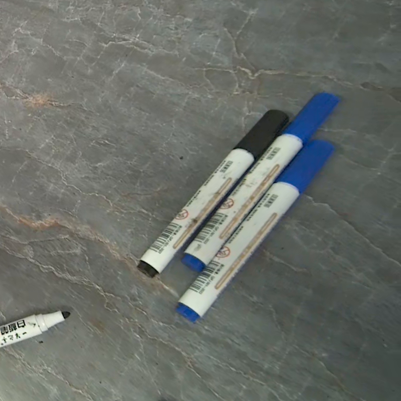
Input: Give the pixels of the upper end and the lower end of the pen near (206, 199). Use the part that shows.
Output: (280, 110) and (143, 273)
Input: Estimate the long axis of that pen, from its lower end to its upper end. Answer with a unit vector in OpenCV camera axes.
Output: [0.53, -0.76, 0.38]
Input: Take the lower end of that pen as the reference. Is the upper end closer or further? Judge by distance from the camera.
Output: Further
